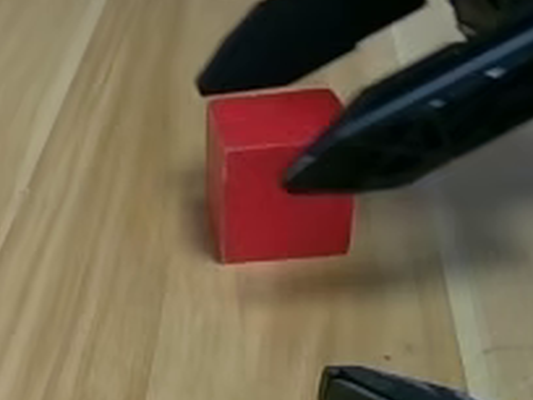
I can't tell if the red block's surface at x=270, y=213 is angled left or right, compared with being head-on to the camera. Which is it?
right
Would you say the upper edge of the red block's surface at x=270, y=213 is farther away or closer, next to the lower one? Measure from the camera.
closer
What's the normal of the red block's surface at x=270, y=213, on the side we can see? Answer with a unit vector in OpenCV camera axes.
[0.18, 0.47, -0.86]
